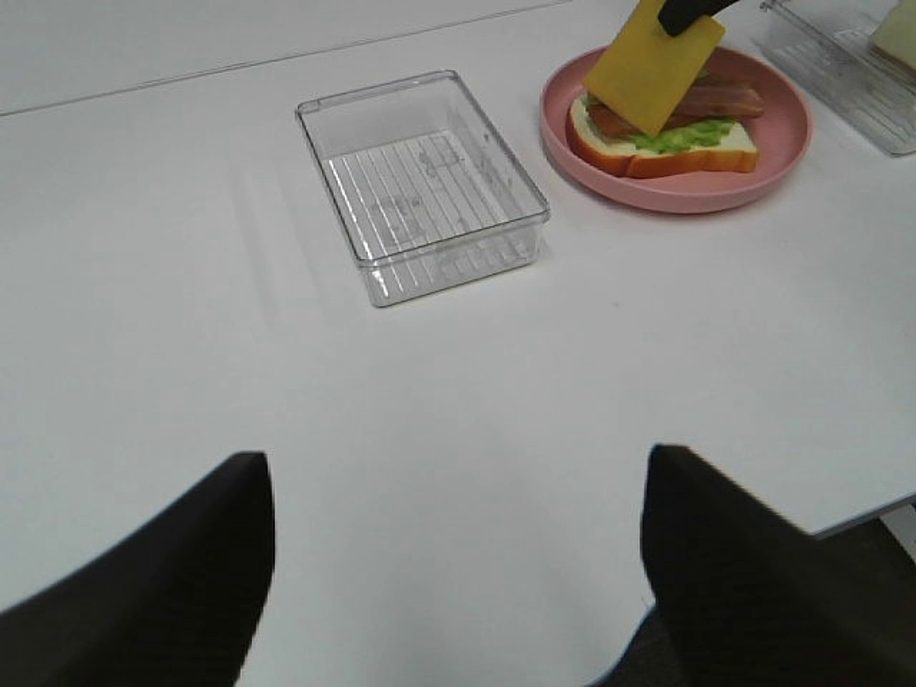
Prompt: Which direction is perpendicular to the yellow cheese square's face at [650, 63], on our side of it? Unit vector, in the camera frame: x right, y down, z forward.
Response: x=-0.63, y=0.35, z=-0.69

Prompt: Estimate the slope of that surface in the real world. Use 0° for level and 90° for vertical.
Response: 70°

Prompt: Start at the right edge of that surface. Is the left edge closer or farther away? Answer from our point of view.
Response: farther away

